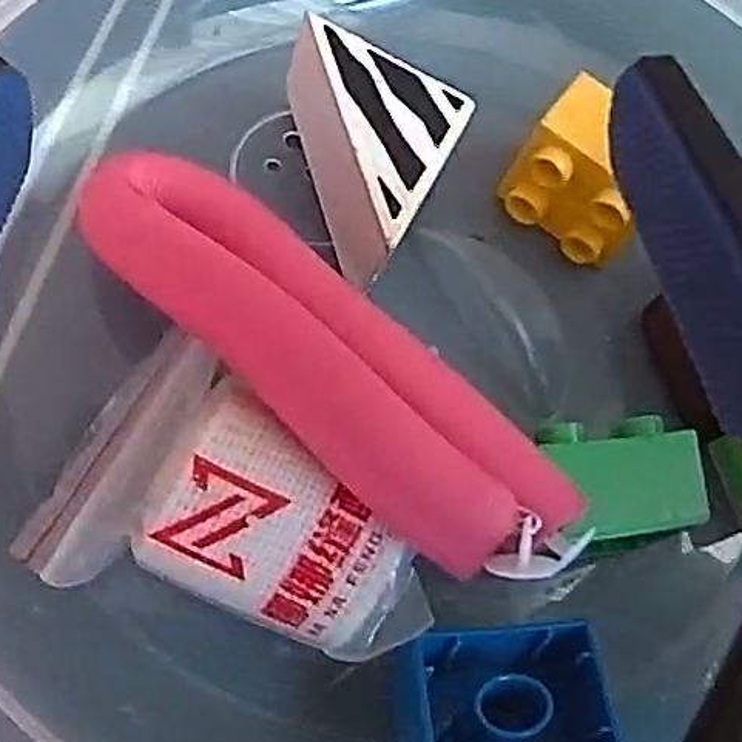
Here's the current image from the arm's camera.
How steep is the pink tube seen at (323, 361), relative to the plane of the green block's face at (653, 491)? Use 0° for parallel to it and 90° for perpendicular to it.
16 deg
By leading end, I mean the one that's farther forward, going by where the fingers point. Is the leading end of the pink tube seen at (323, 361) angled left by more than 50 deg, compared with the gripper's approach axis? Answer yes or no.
No
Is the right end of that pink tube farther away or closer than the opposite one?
Closer
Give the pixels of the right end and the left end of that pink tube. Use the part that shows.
(543, 553) and (119, 148)
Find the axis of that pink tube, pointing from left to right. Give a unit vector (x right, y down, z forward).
[0.66, 0.65, -0.38]
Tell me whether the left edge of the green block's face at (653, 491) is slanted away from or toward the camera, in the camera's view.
Toward
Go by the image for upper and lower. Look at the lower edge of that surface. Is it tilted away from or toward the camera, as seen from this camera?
Toward
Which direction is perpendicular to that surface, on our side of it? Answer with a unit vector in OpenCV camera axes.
[0.19, -0.32, -0.93]
